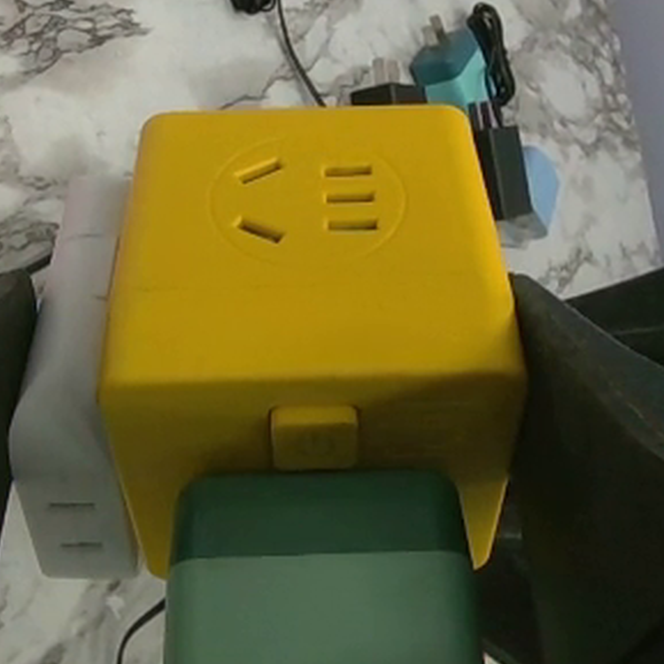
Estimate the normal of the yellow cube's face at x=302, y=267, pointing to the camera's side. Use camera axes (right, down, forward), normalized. (0.01, -0.61, -0.79)
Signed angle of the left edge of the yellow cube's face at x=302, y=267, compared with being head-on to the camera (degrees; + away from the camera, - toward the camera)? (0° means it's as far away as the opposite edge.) 1
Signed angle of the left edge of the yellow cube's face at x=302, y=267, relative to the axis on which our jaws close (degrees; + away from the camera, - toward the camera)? 1
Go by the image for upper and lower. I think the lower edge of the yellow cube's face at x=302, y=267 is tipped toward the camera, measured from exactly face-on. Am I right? yes
